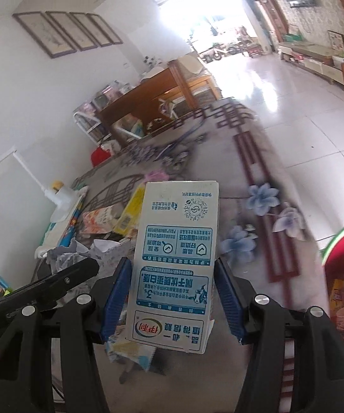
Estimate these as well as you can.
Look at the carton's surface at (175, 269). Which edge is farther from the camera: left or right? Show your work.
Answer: Normal (right, down, forward): [-0.23, -0.38, -0.90]
Result: the left edge
